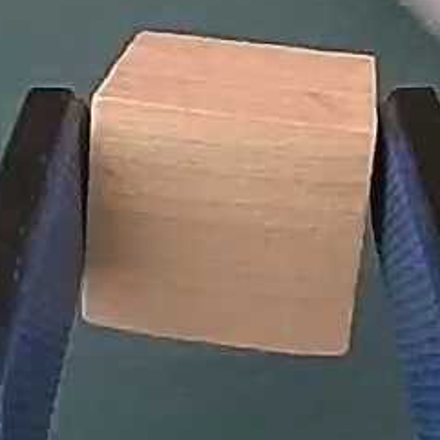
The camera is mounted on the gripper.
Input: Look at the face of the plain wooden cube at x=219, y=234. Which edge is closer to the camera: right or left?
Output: Right.
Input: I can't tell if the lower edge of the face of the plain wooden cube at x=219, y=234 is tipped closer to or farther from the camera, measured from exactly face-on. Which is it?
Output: Farther.
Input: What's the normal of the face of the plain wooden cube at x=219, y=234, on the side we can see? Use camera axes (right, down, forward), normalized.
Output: (-0.16, 0.46, -0.87)
